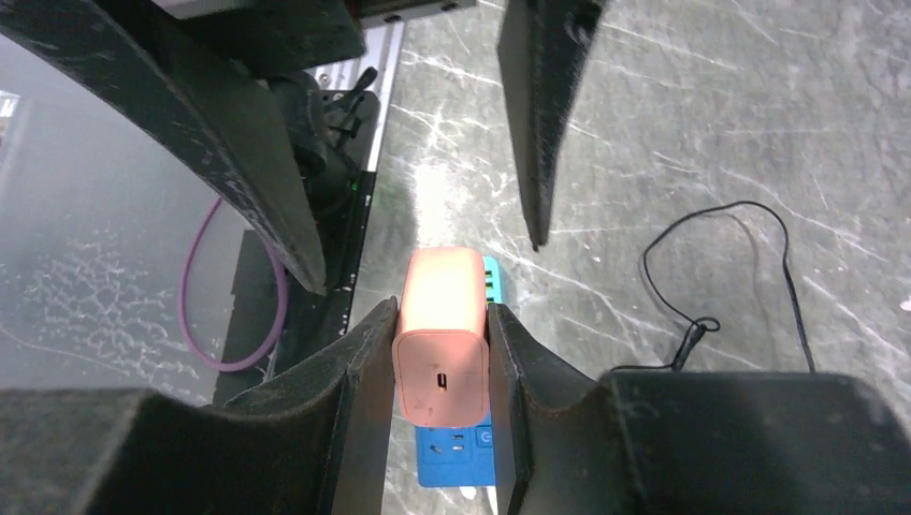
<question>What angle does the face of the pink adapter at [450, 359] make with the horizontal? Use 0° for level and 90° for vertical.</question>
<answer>47°</answer>
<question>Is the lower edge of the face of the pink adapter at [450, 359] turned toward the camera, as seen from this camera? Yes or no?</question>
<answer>no</answer>
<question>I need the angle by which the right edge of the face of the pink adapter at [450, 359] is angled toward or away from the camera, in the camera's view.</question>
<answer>4° toward the camera</answer>
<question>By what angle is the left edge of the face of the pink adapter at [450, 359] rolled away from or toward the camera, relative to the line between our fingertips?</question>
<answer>1° away from the camera</answer>
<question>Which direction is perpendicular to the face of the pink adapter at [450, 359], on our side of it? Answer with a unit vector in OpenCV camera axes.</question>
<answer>x=-0.04, y=0.55, z=-0.83</answer>
